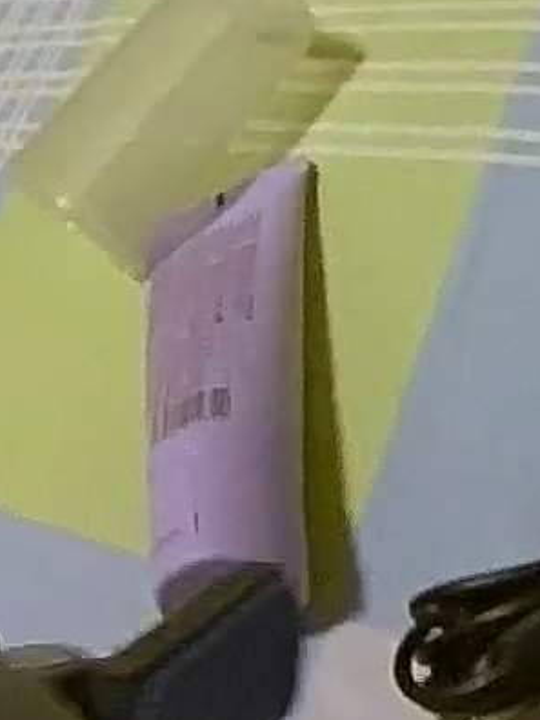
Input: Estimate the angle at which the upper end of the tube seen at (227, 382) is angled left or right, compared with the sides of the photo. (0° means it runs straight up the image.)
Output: 2 degrees right
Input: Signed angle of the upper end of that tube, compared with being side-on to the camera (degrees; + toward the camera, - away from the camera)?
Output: -47
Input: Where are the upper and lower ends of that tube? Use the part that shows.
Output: (238, 154) and (226, 610)
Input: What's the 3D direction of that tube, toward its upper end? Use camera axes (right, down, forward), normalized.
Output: (0.00, -0.69, 0.72)
